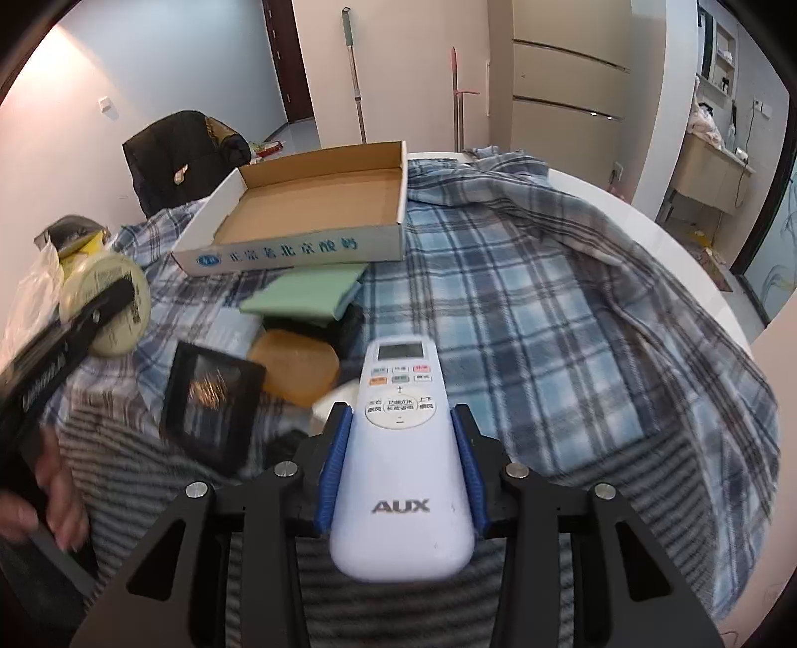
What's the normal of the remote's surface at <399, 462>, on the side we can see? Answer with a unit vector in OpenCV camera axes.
[-0.07, -0.91, -0.42]
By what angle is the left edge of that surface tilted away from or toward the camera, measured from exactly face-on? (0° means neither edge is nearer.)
5 degrees away from the camera
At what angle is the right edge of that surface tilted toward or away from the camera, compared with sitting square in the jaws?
4 degrees toward the camera
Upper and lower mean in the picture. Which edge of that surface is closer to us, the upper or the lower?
the lower edge
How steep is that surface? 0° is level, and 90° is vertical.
28 degrees
